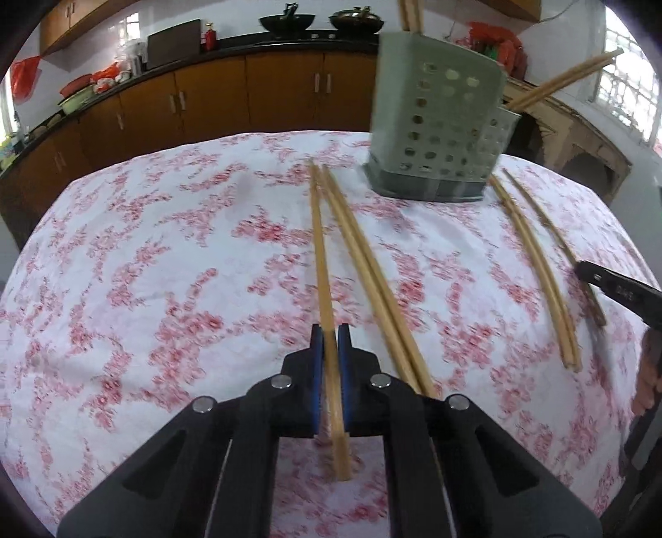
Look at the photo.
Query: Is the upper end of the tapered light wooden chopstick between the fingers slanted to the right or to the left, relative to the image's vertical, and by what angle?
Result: 6 degrees to the left
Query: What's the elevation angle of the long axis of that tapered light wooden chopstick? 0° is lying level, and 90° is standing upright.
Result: 1 degree
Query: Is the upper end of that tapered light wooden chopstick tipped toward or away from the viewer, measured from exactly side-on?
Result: away from the viewer
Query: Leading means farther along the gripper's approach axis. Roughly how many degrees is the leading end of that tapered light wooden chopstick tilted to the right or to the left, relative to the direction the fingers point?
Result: 6 degrees to the left
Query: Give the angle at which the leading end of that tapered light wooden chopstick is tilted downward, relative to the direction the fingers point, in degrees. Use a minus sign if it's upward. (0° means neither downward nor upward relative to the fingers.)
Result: -35
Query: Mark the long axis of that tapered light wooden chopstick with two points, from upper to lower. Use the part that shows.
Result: x=312, y=173 and x=344, y=480
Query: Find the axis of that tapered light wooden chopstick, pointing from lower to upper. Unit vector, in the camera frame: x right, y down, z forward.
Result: (-0.10, -0.76, 0.64)
